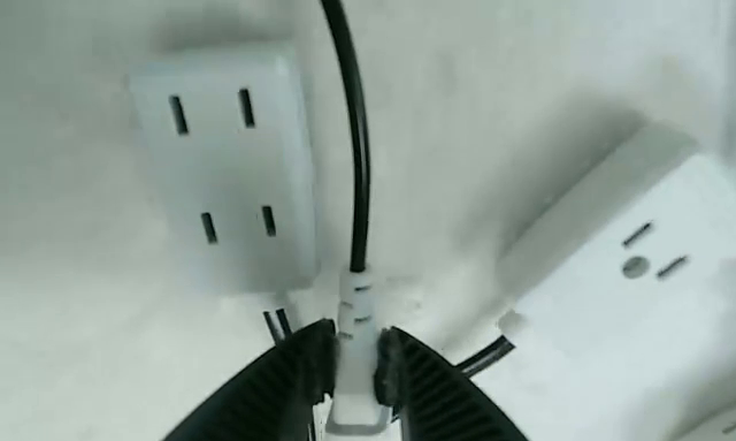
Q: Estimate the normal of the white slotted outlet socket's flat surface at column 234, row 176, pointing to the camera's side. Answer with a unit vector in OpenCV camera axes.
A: (0.07, 0.34, -0.94)
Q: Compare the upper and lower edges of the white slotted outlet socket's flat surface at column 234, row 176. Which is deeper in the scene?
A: Lower
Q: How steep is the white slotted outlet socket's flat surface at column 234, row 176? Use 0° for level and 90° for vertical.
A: 2 degrees
